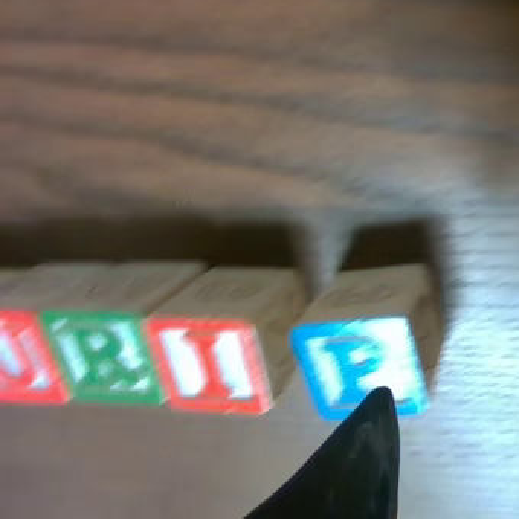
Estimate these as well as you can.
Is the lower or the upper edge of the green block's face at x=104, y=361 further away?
Lower.
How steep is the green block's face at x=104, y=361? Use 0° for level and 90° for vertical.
1 degree.
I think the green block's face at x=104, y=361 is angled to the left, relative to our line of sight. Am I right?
Yes.
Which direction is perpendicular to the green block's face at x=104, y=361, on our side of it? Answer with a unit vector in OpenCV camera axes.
x=-0.47, y=0.38, z=-0.80
